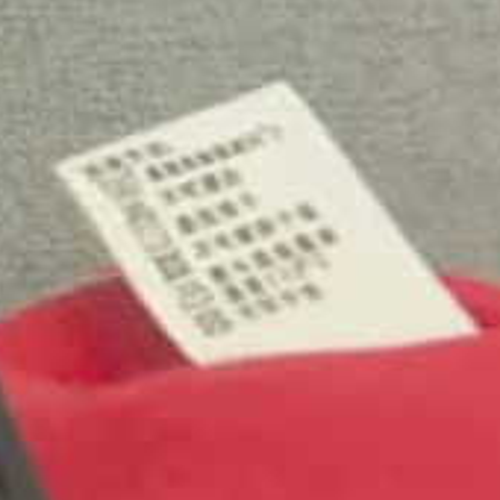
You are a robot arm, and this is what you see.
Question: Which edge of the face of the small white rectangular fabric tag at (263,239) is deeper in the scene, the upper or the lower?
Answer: upper

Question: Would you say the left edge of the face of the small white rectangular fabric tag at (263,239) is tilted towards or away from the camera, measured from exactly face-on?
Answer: towards

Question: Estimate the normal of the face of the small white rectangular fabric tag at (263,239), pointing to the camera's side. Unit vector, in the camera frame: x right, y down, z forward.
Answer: (0.28, -0.52, -0.81)

